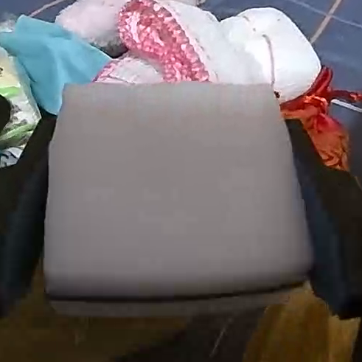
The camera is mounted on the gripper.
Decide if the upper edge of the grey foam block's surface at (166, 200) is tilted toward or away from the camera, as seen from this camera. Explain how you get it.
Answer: Normal (right, down, forward): [0.07, -0.52, -0.85]
Result: away from the camera
